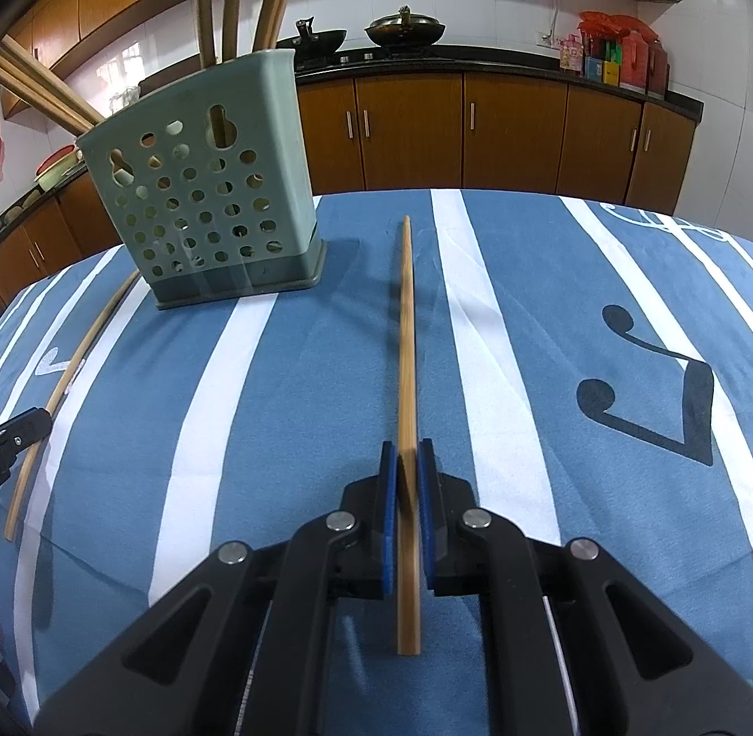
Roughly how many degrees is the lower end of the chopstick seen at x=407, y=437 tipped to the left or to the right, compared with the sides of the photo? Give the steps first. Ends: lower x=408, y=655; upper x=406, y=215
Result: 0°
